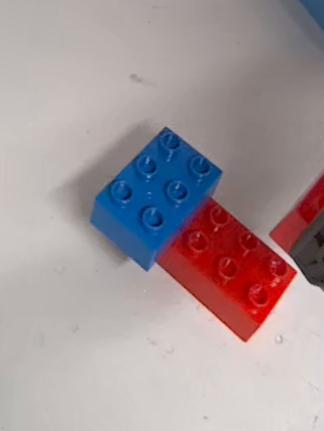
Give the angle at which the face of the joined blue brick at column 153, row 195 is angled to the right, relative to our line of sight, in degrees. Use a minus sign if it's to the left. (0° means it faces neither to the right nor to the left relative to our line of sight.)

13

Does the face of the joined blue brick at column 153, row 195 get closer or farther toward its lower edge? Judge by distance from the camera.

Closer.

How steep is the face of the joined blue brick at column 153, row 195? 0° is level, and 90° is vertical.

8 degrees.

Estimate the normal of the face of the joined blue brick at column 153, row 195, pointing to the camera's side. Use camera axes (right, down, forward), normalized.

x=0.23, y=-0.34, z=-0.91

